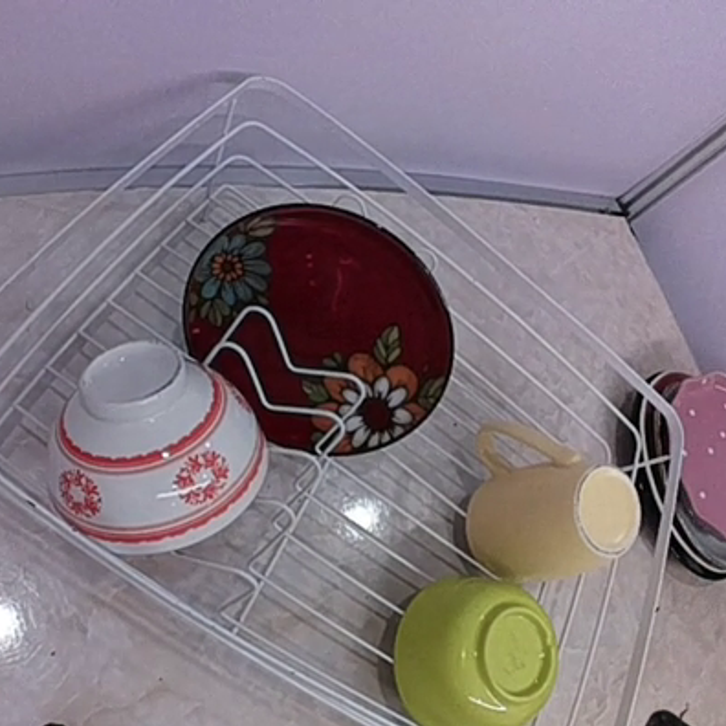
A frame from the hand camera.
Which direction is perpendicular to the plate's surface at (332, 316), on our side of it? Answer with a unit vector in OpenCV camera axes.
[-0.25, 0.34, -0.90]
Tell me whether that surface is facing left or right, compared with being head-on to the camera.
Left
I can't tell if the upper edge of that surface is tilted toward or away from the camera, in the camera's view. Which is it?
Toward the camera
